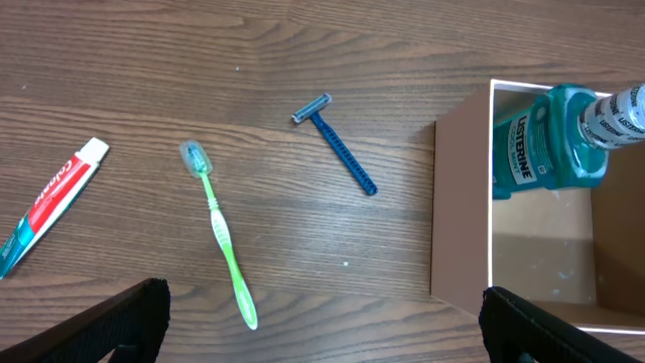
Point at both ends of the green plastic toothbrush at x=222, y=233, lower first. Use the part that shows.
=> x=254, y=329 and x=191, y=139
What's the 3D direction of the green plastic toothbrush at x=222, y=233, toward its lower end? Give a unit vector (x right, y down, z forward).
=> [0.34, 0.93, -0.10]
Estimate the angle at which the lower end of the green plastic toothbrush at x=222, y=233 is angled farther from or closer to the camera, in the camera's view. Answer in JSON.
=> {"direction": "closer", "degrees": 3}
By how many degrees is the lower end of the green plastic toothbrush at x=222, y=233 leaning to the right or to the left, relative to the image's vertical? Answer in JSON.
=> {"direction": "right", "degrees": 18}
